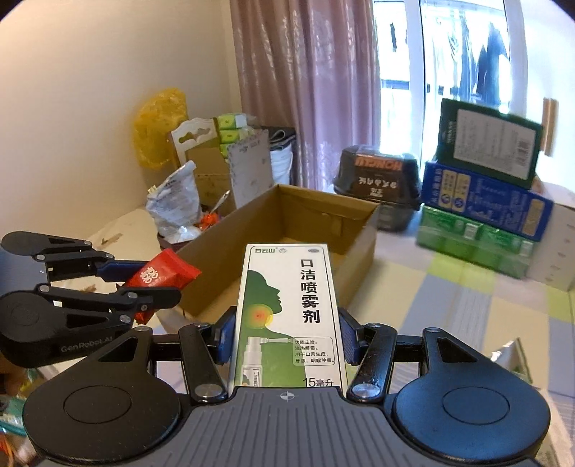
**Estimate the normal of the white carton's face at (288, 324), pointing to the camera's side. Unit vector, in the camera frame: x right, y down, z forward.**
(-0.01, -0.80, -0.60)

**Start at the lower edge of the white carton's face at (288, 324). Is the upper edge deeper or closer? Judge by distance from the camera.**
deeper

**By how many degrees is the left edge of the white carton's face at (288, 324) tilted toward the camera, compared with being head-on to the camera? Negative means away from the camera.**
-1

